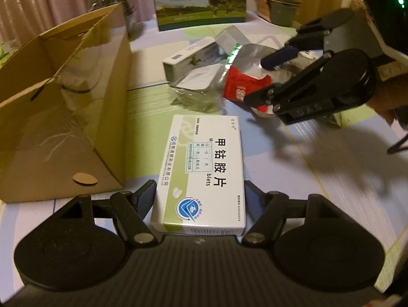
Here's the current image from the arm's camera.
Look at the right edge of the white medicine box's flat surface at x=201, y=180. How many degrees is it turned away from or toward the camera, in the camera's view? 3° toward the camera.
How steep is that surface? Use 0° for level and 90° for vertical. 2°.
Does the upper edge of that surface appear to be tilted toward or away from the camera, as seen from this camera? Away from the camera.
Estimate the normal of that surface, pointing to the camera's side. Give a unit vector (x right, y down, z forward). [-0.03, -0.60, -0.80]
